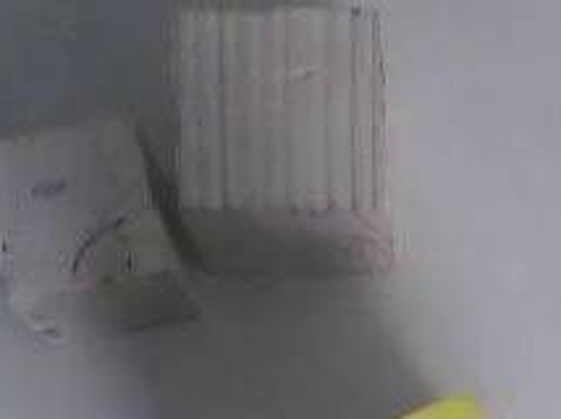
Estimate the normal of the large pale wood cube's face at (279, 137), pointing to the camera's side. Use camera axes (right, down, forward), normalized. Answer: (-0.12, -0.35, -0.93)
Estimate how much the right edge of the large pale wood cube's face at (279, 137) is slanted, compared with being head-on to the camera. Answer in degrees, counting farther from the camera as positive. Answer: -7
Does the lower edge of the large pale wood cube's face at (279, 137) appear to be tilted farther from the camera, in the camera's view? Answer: No.
